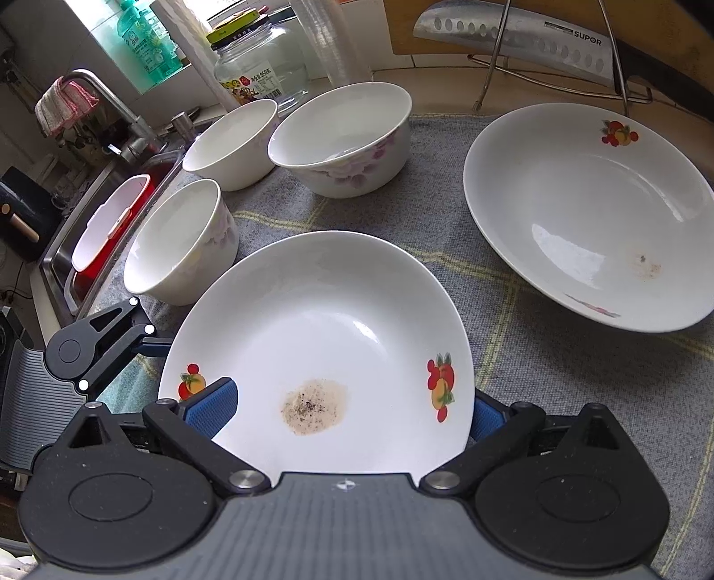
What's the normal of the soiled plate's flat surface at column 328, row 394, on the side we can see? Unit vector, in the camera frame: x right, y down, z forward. x=-0.34, y=-0.46, z=-0.82
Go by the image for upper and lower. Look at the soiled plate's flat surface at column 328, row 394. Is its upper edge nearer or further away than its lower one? further away
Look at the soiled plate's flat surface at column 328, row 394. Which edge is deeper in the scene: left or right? the left edge
